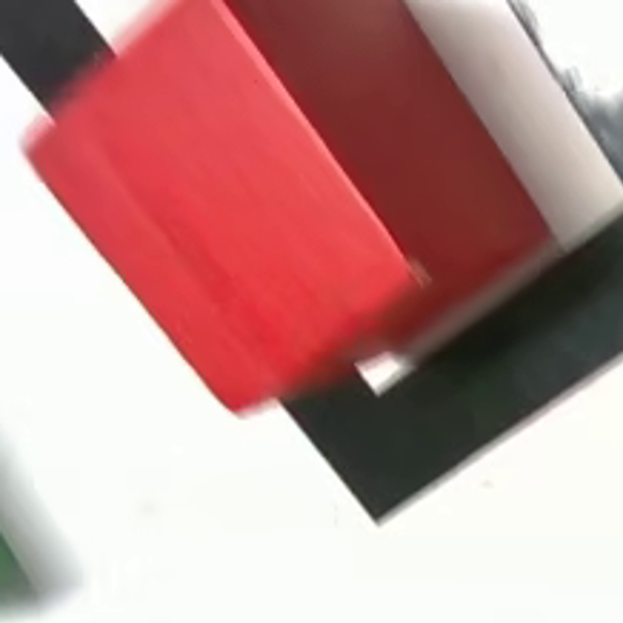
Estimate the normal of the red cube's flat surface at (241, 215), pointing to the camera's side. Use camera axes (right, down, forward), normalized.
x=-0.57, y=0.21, z=-0.80

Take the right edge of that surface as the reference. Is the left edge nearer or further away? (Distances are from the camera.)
Further away.

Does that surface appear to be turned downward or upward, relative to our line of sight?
Down.

